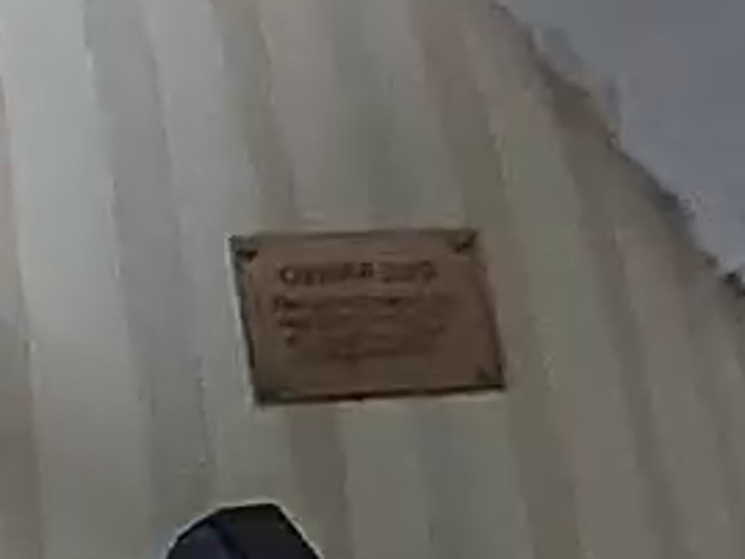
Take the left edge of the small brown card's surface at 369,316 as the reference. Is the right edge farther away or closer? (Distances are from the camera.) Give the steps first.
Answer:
Normal (right, down, forward): [0.32, -0.46, -0.83]
Result: Farther away
